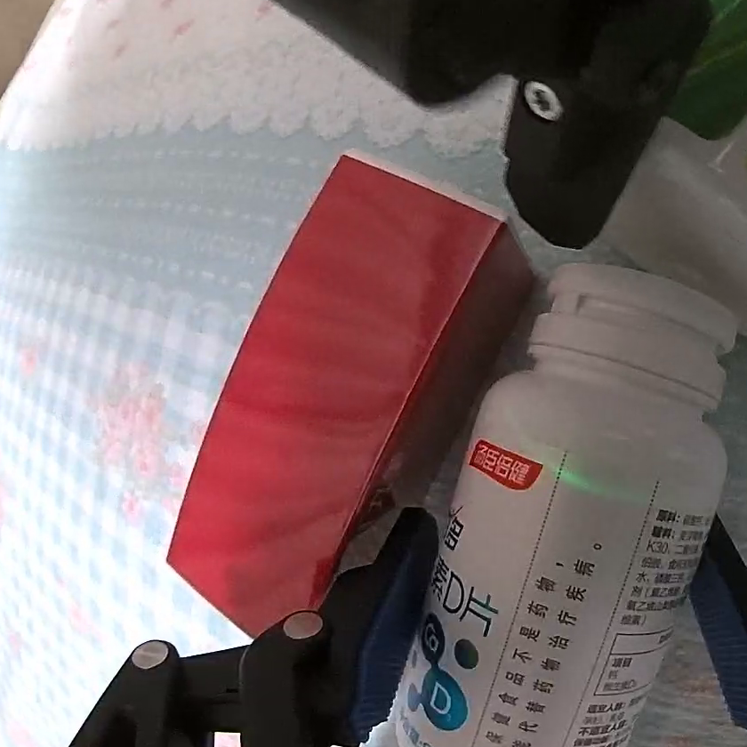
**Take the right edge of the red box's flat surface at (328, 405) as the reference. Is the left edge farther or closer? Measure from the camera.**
farther

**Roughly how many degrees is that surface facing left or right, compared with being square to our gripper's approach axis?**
6 deg left

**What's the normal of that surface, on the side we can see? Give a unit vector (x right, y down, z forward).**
(-0.41, -0.16, -0.90)

